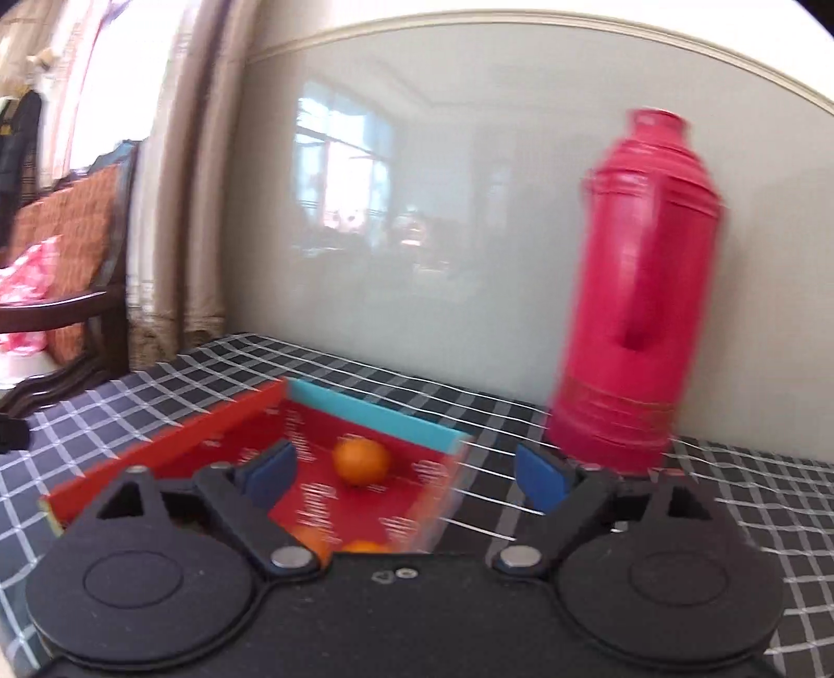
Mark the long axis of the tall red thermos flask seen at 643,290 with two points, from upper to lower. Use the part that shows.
652,109 and 600,467
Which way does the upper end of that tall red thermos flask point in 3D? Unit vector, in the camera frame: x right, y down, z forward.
x=0.04, y=-0.95, z=-0.31
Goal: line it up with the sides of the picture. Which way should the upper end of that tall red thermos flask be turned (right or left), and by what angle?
Turn it left by 8 deg.
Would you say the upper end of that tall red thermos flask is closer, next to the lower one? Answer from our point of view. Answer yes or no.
Yes.
